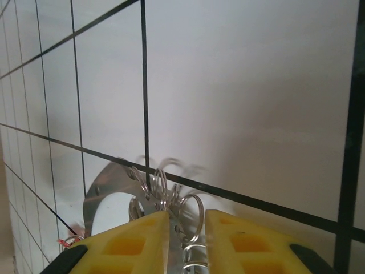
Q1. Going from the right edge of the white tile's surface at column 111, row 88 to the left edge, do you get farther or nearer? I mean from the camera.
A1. Farther

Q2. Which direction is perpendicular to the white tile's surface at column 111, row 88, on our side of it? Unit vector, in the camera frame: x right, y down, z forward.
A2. [-0.70, 0.10, -0.71]

